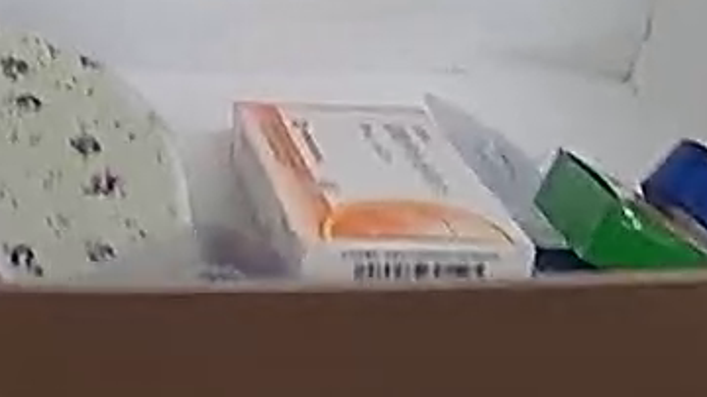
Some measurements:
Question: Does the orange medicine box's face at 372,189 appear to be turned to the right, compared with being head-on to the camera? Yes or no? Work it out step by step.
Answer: Normal (right, down, forward): [0.11, -0.93, -0.36]
Result: yes

